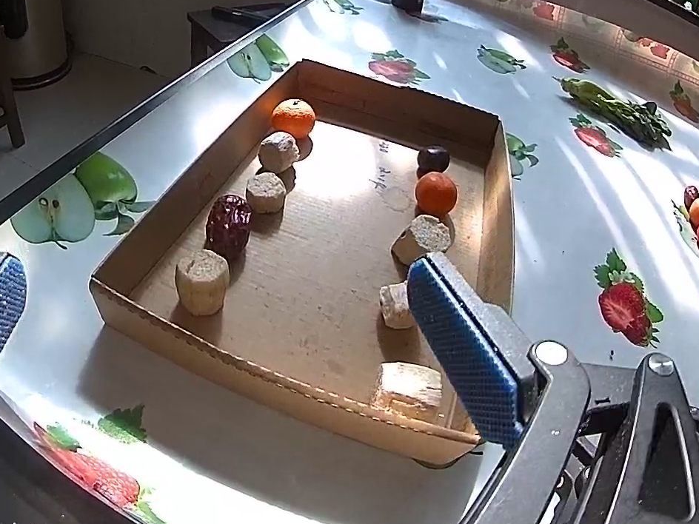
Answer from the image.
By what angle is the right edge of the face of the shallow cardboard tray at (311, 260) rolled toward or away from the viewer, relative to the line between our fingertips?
1 deg away from the viewer
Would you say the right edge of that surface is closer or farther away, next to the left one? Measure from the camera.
farther away
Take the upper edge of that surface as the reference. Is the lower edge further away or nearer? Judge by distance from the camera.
nearer
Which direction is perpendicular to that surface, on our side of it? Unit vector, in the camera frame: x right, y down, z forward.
x=0.22, y=-0.63, z=-0.75
